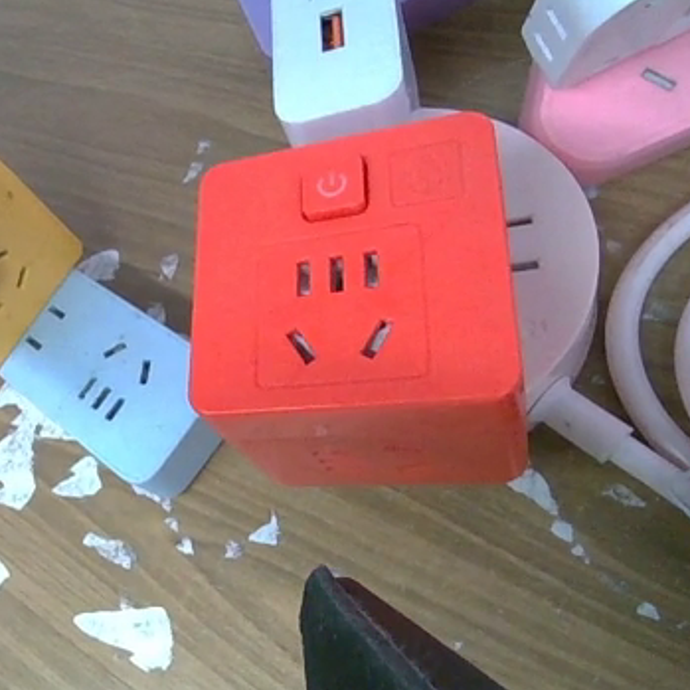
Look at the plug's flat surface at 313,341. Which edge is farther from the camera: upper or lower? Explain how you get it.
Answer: Normal (right, down, forward): [-0.20, -0.37, -0.91]
Result: The upper edge.
